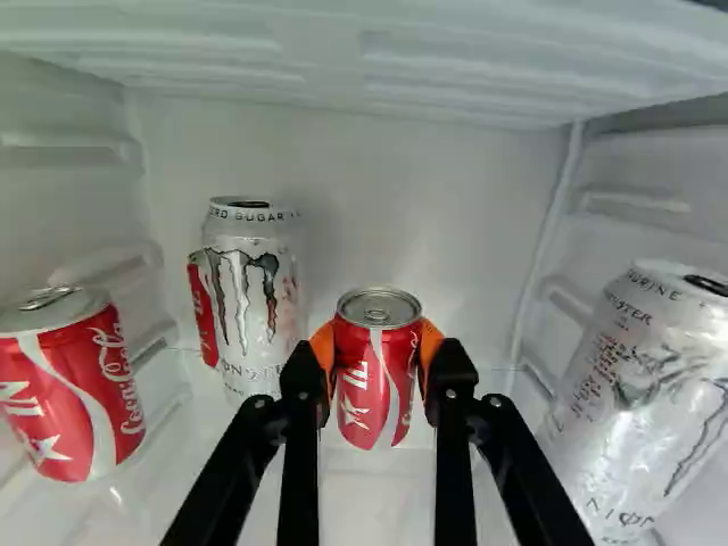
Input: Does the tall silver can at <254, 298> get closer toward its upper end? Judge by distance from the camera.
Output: yes
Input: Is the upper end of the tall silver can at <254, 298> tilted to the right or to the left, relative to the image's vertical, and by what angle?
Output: left by 2 degrees
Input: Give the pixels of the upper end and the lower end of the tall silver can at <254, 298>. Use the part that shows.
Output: <251, 198> and <258, 401>
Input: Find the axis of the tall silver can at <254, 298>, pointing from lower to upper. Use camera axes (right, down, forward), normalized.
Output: (0.11, -0.94, -0.32)
